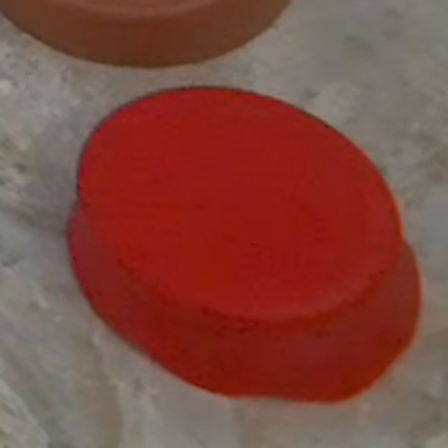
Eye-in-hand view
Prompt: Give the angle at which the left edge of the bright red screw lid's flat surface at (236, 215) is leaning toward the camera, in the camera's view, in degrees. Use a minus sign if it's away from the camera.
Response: 2

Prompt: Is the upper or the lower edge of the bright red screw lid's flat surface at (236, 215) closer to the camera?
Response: Lower

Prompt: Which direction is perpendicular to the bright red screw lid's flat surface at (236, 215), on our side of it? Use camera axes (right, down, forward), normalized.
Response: [0.03, -0.51, -0.86]

